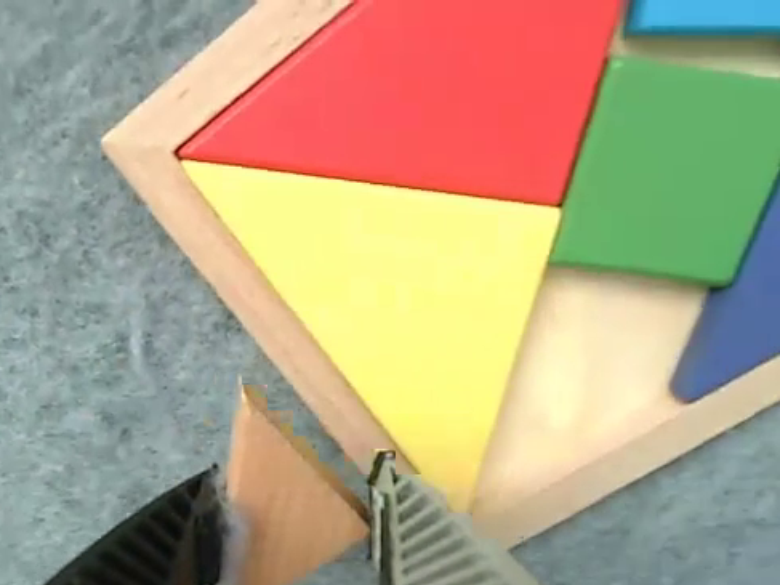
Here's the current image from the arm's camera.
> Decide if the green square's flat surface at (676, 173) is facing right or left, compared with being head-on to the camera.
Right.
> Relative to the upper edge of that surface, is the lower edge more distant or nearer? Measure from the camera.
More distant.
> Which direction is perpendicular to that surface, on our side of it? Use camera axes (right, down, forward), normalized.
[0.14, 0.32, -0.94]
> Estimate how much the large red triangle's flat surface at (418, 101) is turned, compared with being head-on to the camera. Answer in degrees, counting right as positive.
9
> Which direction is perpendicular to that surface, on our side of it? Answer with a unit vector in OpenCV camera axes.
[0.13, 0.30, -0.94]
